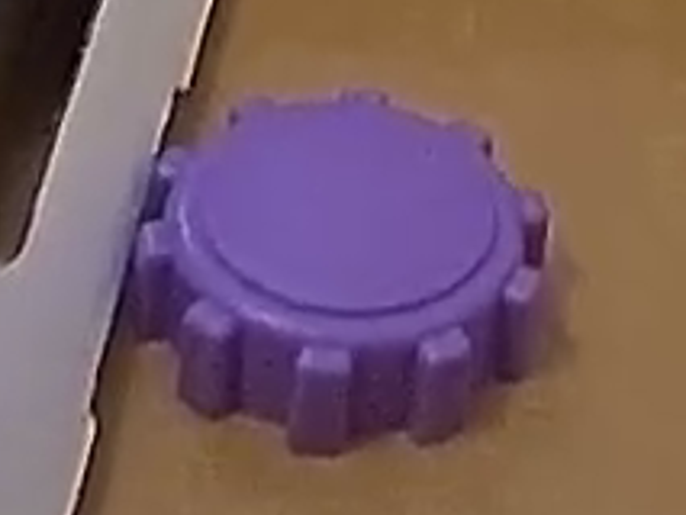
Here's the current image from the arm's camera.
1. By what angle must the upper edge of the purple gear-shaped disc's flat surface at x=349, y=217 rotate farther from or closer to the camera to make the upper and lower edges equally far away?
Turn it closer to the camera by 46 deg.
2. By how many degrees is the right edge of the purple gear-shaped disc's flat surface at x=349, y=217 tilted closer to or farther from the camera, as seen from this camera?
Farther by 4 deg.
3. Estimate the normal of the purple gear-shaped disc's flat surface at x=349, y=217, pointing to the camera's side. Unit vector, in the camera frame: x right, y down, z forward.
[0.05, -0.70, -0.71]
